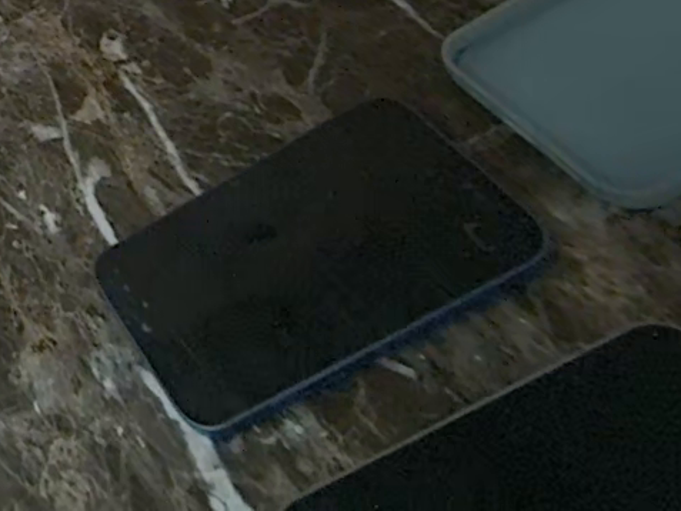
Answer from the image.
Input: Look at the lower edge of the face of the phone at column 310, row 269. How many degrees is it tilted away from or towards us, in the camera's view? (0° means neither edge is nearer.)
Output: 25 degrees towards us
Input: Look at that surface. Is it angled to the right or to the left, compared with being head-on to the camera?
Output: to the left
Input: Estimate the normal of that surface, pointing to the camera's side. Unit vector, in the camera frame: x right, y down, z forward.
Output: x=-0.17, y=-0.43, z=-0.89
